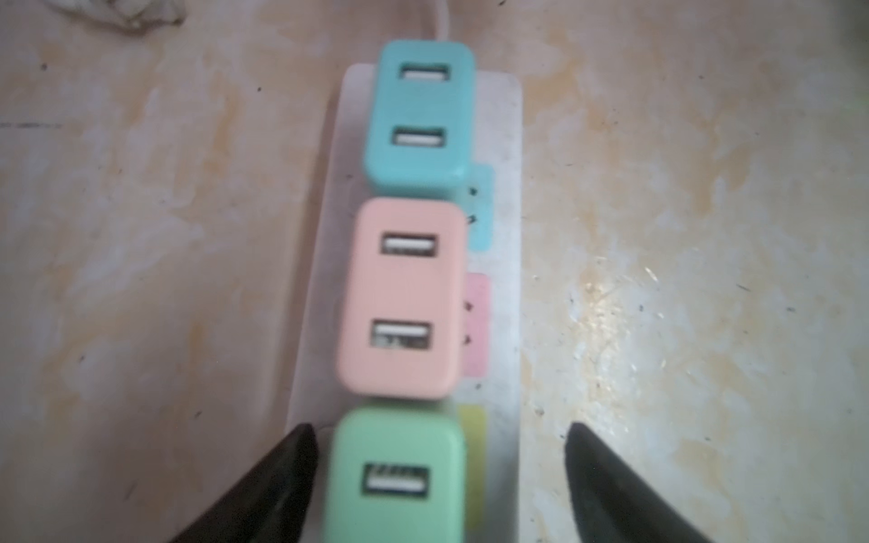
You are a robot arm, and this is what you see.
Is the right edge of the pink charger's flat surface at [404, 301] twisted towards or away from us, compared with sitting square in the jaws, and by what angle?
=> 1 degree away from us
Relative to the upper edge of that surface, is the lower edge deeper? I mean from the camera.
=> No
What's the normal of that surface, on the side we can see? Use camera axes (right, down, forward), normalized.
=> (0.01, -0.24, -0.97)
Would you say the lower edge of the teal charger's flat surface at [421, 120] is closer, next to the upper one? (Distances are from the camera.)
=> Yes
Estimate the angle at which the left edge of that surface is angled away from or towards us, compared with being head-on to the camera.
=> 3 degrees away from us
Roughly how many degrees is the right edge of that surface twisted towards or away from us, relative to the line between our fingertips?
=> 1 degree away from us
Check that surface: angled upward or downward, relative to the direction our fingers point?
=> Upward
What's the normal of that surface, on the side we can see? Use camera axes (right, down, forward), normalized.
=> (0.00, -0.26, -0.97)
